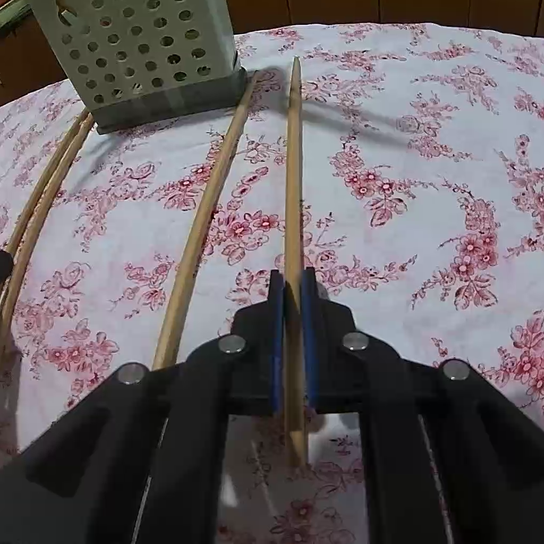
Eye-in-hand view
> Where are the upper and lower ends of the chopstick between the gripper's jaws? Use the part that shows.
[294, 57] and [293, 466]
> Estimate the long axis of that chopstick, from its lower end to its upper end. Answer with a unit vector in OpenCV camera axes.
(0.04, -0.88, 0.47)
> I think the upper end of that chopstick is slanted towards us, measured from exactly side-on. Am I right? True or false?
false
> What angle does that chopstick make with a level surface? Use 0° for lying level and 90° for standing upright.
0 deg
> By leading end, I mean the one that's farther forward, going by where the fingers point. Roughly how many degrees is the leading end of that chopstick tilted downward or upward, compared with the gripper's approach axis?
35 deg upward
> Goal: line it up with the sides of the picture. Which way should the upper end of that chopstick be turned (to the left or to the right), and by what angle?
0 deg
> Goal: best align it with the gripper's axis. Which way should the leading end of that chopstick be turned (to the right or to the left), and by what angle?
0 deg
